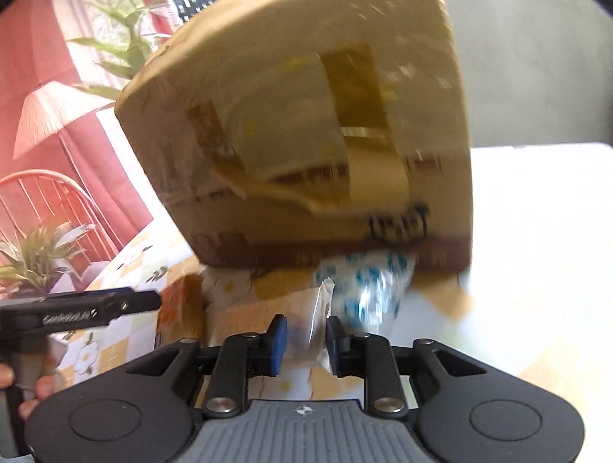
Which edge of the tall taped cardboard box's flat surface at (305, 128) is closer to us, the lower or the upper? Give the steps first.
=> Normal (right, down, forward): [-0.33, 0.62, -0.71]
Result: The upper edge.
